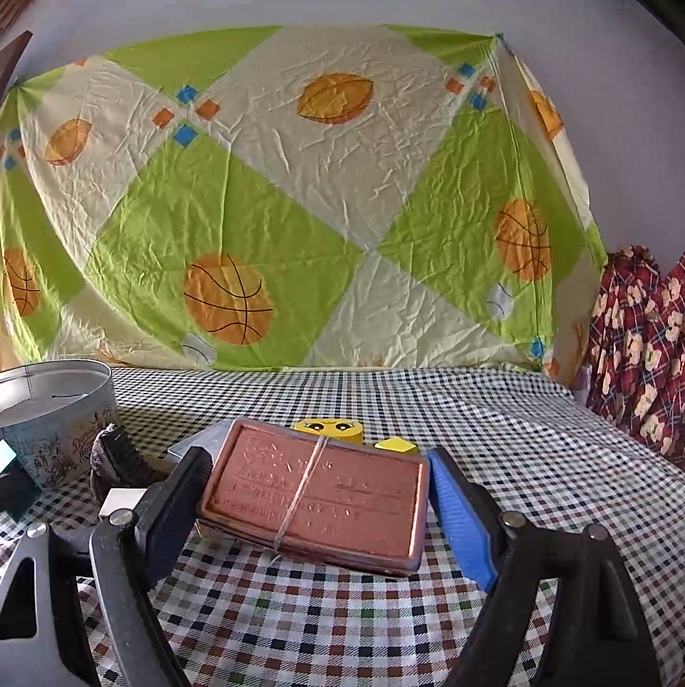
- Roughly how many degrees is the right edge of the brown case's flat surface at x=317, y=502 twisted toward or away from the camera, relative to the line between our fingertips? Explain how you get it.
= Normal (right, down, forward): x=0.05, y=-0.73, z=-0.68
Line between the fingertips: x=1.00, y=0.01, z=0.08
Result: 0°
